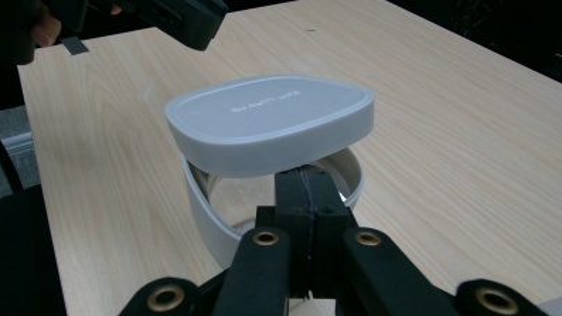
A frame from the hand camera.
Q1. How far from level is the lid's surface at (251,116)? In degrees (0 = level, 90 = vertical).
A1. 14°

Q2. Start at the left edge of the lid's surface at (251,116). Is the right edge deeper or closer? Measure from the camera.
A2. Closer

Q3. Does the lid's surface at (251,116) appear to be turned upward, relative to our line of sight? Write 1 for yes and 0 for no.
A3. 1

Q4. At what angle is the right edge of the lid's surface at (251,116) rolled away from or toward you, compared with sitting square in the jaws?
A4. 6° toward me

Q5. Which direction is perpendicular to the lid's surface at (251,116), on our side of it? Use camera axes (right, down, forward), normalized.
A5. (-0.07, -0.82, -0.57)

